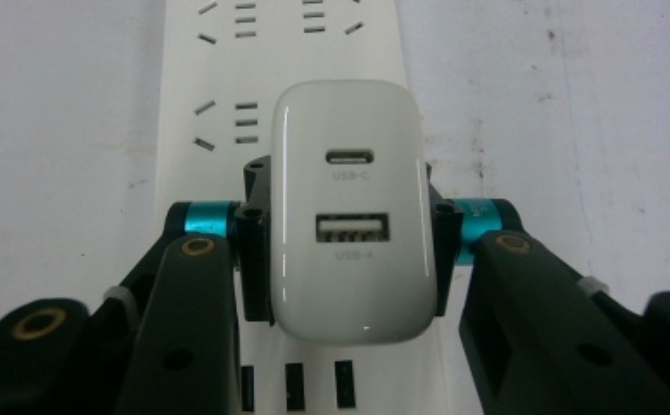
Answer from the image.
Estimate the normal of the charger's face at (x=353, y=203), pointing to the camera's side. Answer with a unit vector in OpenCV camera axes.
[0.11, -0.23, -0.97]
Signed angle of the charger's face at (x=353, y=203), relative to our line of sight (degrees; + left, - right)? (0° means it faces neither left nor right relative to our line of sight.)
-9
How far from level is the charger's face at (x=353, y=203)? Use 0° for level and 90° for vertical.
4°
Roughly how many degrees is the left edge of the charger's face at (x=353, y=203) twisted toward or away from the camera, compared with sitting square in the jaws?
1° toward
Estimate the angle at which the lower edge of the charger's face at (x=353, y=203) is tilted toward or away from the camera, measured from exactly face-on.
14° toward
